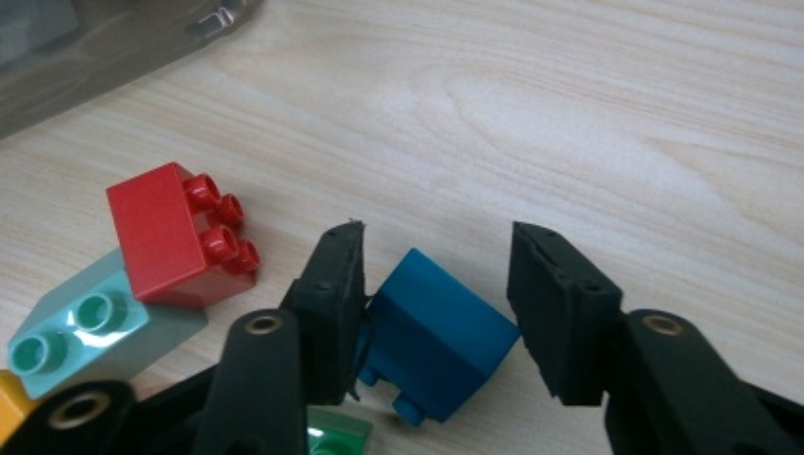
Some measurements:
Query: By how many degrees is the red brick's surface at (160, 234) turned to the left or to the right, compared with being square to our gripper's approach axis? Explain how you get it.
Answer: Normal (right, down, forward): (-0.01, -0.26, -0.97)
Fingers: (-0.01, -0.31, 0.95)
Result: Left by 2°
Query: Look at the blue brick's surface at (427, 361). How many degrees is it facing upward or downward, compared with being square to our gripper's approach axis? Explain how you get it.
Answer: Normal (right, down, forward): (-0.35, 0.11, -0.93)
Fingers: (-0.01, -0.31, 0.95)
Result: Up by 11°
